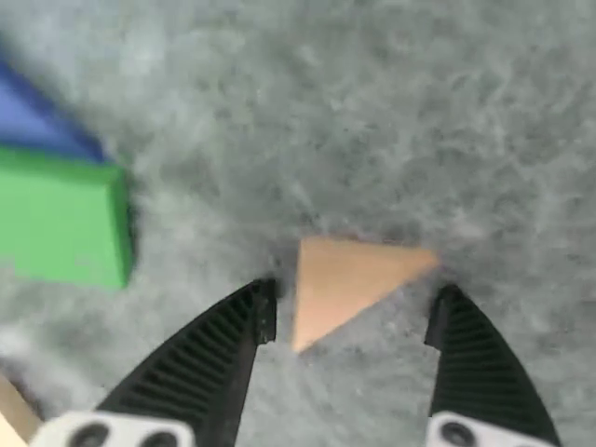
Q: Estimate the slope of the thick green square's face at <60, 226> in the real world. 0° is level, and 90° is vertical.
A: 14 deg.
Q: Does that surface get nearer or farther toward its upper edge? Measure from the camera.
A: Nearer.
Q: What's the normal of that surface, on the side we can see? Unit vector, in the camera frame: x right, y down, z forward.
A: [-0.05, 0.56, -0.83]
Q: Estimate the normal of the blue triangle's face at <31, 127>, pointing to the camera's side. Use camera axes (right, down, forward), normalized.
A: [-0.03, 0.33, -0.94]
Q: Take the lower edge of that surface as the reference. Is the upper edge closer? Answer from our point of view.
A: Yes.
